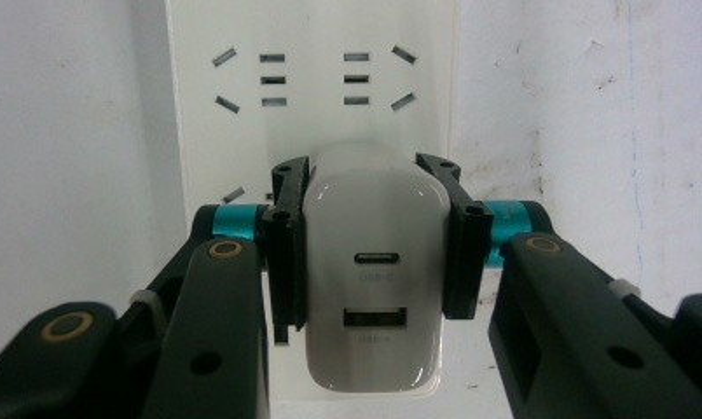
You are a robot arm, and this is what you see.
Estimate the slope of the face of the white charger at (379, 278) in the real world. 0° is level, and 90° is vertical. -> 4 deg
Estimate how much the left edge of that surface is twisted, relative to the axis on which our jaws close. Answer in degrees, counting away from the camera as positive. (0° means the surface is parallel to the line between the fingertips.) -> 0
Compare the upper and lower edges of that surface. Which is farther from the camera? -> the lower edge
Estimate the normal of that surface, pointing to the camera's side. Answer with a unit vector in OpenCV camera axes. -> (0.05, 0.28, -0.96)
